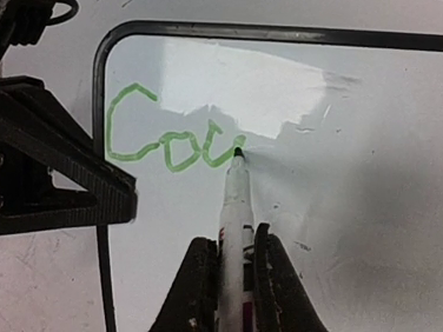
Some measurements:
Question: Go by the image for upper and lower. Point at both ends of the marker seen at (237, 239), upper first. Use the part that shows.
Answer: (239, 147) and (234, 331)

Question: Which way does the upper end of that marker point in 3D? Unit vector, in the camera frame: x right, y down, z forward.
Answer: [0.05, -0.48, 0.88]

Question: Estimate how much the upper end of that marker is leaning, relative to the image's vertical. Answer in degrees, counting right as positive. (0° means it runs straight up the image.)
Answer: 1

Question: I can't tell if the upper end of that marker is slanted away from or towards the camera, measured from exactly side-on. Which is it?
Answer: away from the camera

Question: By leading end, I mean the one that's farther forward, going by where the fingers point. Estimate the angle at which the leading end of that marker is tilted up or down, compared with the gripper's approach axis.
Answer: 14 degrees down

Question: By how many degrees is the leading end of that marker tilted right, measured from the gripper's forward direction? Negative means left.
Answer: 1

